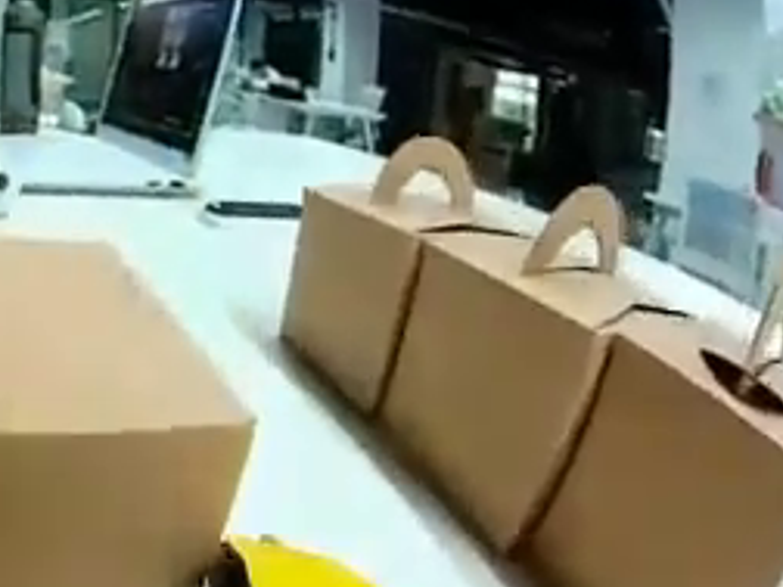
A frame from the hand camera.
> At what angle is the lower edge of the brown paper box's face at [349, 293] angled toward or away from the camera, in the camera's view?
0°
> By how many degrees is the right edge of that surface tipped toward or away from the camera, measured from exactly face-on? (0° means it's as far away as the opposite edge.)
54° toward the camera
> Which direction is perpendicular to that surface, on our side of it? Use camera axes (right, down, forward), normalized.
(-0.77, 0.00, -0.64)
